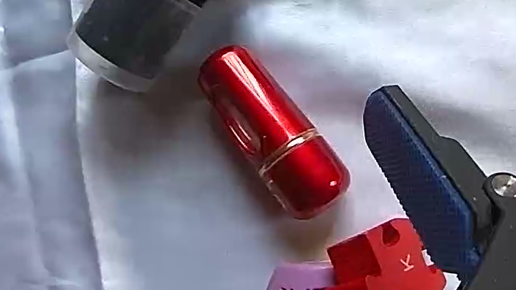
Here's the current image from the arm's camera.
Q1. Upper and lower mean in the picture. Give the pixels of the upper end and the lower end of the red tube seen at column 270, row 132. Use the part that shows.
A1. column 215, row 52 and column 325, row 211

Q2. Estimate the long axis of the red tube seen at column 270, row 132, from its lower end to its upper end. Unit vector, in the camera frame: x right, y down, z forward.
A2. x=-0.53, y=-0.81, z=0.27

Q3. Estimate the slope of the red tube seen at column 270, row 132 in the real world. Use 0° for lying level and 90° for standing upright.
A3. 3 degrees

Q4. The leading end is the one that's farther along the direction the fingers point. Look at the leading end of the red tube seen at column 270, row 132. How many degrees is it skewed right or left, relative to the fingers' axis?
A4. left by 29 degrees

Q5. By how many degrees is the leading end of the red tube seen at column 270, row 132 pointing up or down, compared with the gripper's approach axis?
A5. up by 28 degrees

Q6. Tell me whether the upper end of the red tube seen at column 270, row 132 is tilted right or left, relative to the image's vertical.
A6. left

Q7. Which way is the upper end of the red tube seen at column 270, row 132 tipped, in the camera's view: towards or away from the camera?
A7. away from the camera

